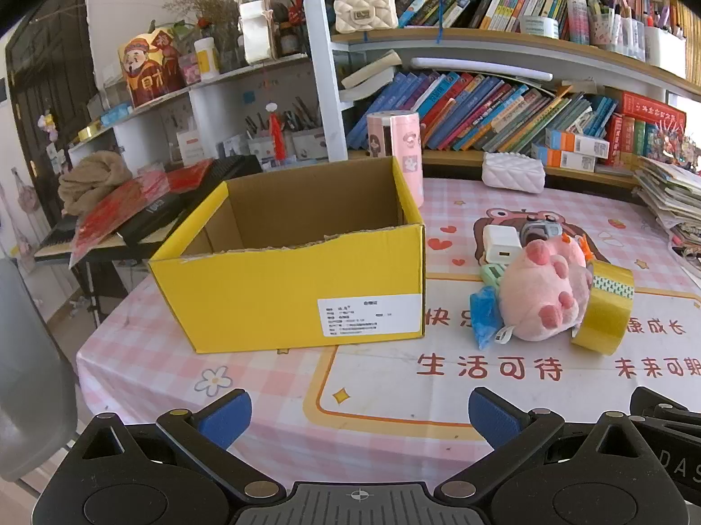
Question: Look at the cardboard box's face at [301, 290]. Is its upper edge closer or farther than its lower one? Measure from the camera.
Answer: closer

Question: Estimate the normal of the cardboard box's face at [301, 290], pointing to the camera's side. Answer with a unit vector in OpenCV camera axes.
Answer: x=-0.01, y=0.54, z=-0.84

